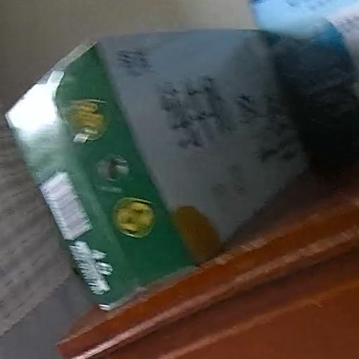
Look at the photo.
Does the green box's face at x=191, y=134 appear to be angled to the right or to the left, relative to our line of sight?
To the right

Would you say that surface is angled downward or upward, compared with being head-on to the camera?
Upward

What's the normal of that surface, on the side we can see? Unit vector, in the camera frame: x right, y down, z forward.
x=0.75, y=-0.36, z=-0.55

